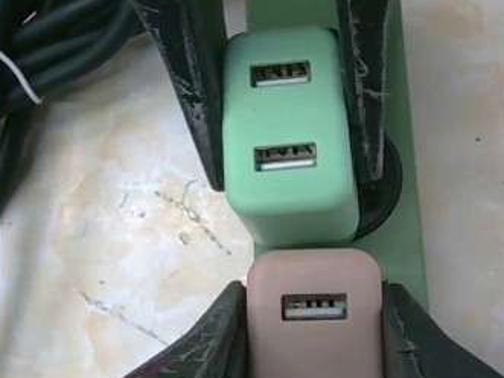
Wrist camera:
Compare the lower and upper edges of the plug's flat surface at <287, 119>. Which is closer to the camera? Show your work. Normal (right, down, forward): x=-0.16, y=-0.22, z=-0.96
Result: the lower edge
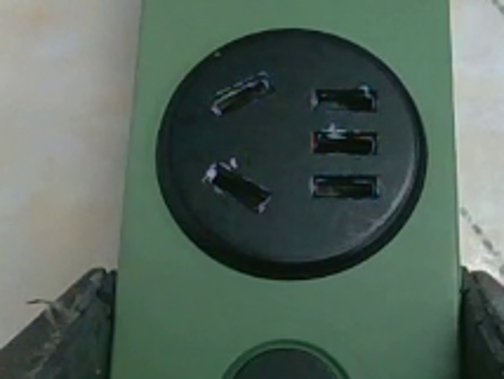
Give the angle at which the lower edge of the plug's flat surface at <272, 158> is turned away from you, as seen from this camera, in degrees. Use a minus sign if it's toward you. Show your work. Normal (right, down, forward): x=-0.02, y=-0.37, z=-0.93
Result: -23
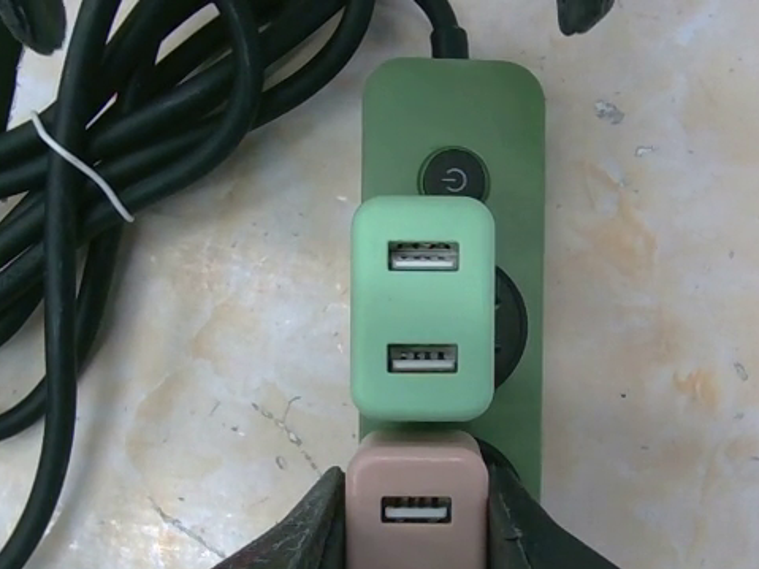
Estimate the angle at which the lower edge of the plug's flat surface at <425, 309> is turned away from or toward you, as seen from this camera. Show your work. Normal (right, down, forward): x=-0.04, y=-0.12, z=-0.99
Result: toward me by 5 degrees
